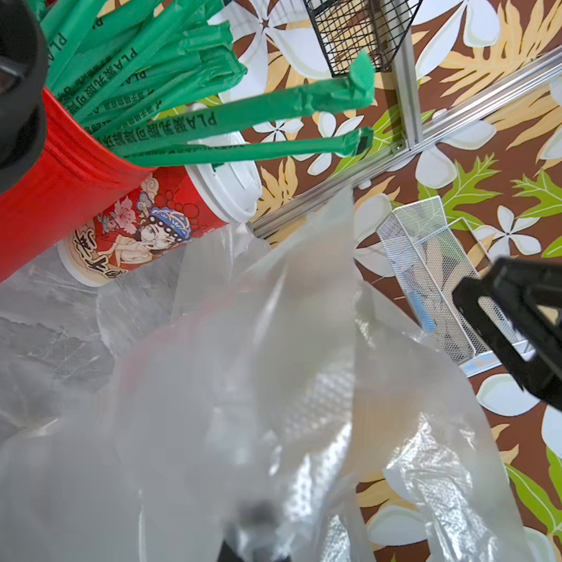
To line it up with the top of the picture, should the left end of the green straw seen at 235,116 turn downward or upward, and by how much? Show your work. Ends: left 102,148; right 374,83
Result: Turn it 13° up.
